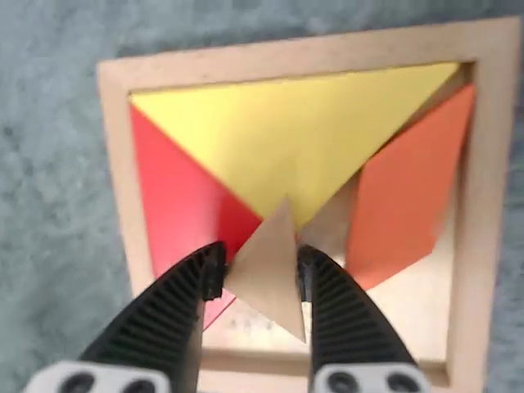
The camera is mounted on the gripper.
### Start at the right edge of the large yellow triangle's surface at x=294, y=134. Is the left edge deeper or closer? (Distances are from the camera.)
deeper

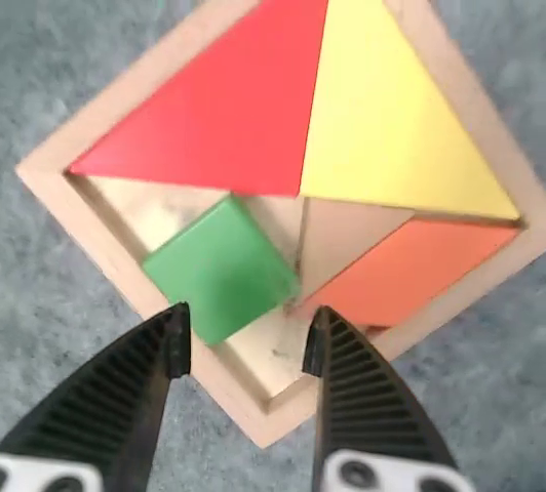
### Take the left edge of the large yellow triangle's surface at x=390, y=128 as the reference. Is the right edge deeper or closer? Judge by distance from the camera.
deeper

